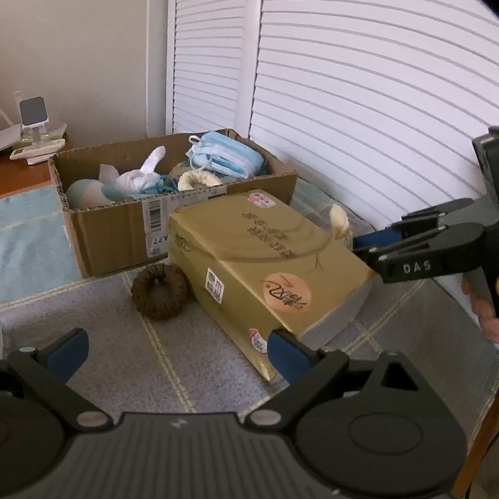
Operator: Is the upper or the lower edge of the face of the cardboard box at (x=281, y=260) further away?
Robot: Upper.
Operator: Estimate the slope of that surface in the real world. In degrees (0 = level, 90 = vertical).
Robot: 1 degree.
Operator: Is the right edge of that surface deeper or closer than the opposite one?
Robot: Deeper.
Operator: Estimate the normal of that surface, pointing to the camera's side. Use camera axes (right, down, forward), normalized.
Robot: (0.18, -0.77, -0.62)
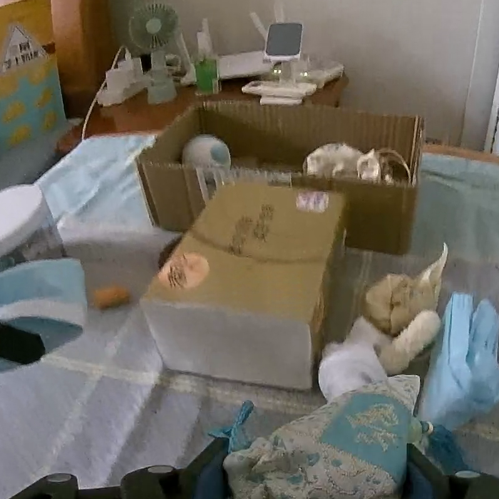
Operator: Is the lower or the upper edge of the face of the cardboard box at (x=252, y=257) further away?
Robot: Upper.
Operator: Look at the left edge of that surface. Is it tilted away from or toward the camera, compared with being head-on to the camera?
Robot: Away.
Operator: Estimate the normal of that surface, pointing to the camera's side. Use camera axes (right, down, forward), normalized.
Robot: (-0.09, -0.79, -0.61)
